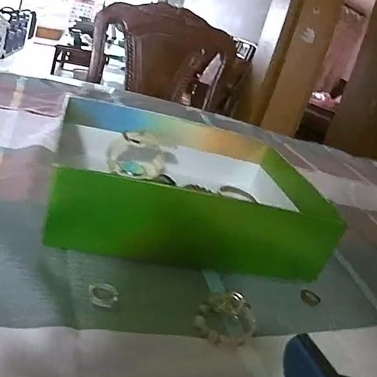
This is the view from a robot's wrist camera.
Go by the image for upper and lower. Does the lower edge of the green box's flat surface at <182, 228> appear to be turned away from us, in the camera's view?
yes
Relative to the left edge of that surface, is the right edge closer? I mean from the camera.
no
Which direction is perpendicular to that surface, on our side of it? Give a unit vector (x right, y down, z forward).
(0.22, 0.49, -0.84)
